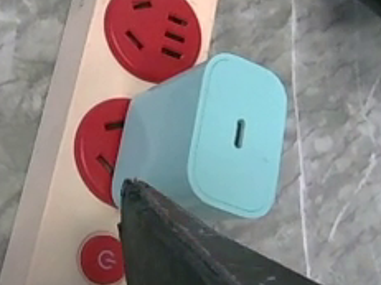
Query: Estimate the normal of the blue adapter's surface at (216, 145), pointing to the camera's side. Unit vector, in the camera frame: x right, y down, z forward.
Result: x=0.50, y=-0.17, z=-0.85
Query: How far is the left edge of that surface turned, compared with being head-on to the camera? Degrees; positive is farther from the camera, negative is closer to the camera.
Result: -33
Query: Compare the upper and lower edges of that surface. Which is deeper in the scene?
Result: The upper edge.
